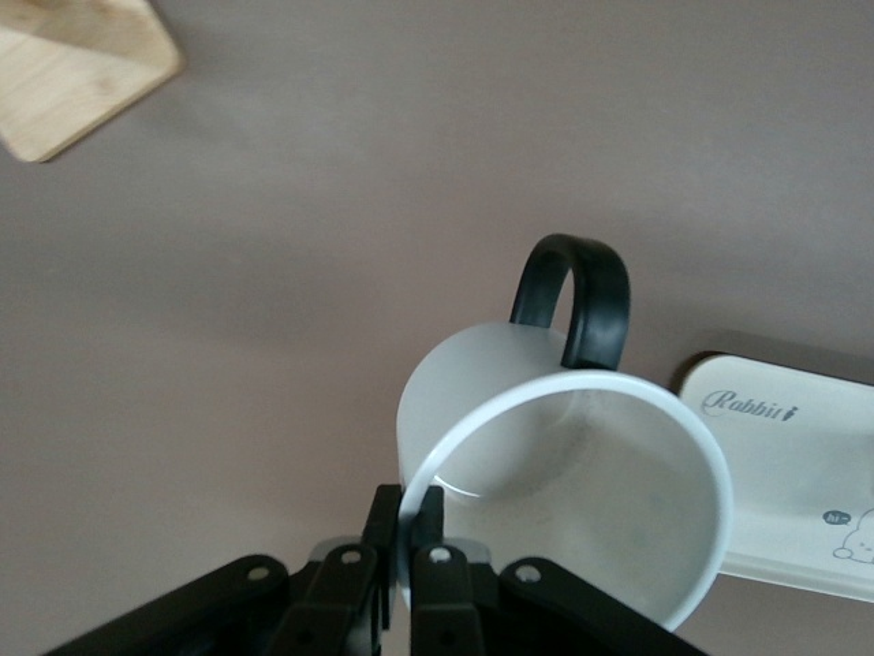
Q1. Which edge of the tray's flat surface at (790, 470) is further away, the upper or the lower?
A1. Lower

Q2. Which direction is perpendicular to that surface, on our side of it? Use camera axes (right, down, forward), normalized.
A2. [-0.04, 0.31, -0.95]

